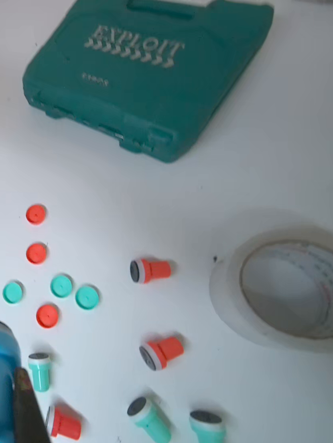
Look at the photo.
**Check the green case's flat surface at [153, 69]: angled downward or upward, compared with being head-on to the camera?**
up

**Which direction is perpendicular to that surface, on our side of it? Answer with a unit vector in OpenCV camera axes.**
[0.21, -0.36, -0.91]

